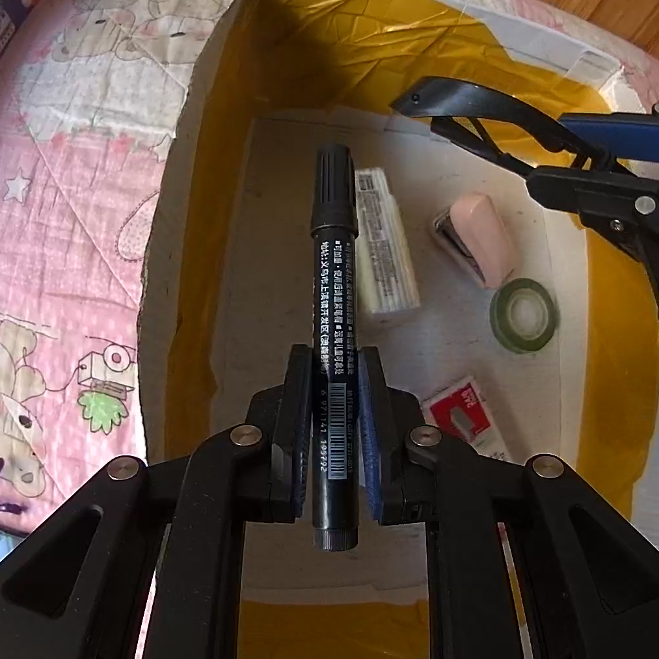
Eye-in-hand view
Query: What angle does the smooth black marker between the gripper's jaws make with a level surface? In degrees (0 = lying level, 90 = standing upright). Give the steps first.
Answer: Ends: lower (335, 551); upper (335, 144)
Axis, upper to lower (right, down, forward): (0.00, 0.98, -0.19)
Up: (0.13, -0.15, -0.98)
Result: 2°
